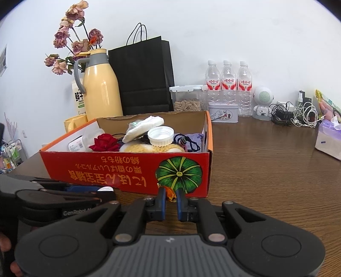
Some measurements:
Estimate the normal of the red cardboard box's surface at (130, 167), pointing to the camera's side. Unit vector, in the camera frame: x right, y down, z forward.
x=-0.19, y=0.41, z=-0.89
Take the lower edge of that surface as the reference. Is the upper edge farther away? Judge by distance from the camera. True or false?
false
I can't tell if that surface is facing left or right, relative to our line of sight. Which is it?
left
